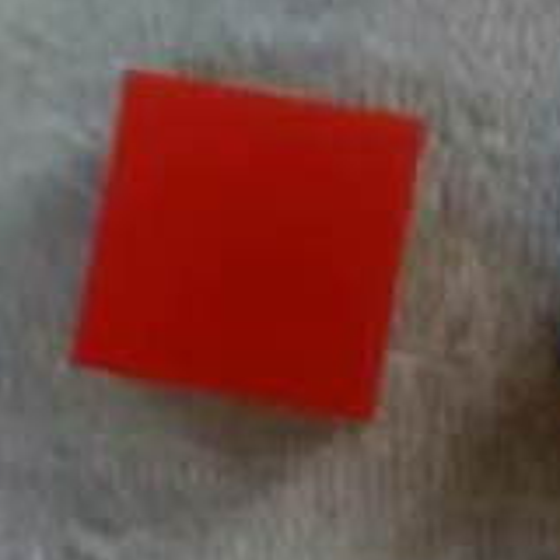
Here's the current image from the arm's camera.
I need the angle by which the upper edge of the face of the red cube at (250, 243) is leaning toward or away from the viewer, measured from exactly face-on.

4° away.

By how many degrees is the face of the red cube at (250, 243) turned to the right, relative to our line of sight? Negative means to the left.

-3

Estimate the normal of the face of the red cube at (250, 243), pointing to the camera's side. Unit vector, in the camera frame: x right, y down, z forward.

[-0.04, -0.05, -1.00]

